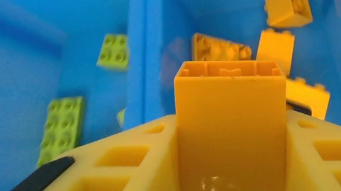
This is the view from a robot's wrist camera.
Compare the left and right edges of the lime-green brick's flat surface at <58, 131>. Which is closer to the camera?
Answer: the right edge
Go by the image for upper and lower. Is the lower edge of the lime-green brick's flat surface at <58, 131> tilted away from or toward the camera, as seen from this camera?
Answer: toward the camera
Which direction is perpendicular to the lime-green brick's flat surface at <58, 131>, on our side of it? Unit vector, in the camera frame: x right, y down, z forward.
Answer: (-0.33, -0.19, -0.92)
